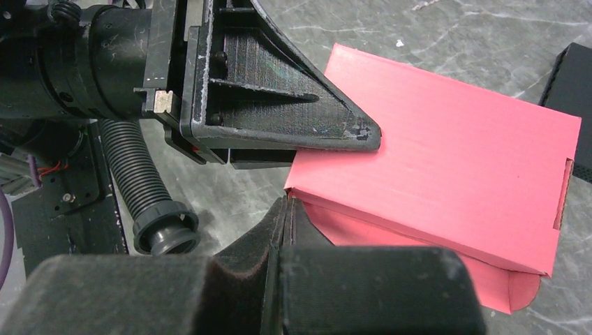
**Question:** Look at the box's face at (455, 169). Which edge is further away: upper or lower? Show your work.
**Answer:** Normal (right, down, forward): x=-0.03, y=-0.17, z=-0.98
Result: Upper

